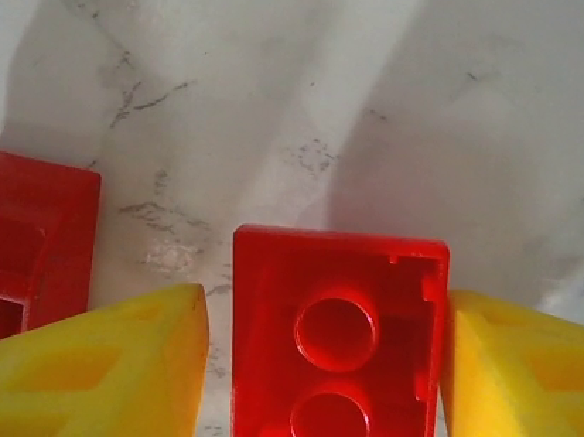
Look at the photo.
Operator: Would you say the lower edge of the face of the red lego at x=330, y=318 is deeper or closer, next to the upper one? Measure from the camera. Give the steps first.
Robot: Normal (right, down, forward): (-0.16, 0.34, -0.93)
Result: Deeper
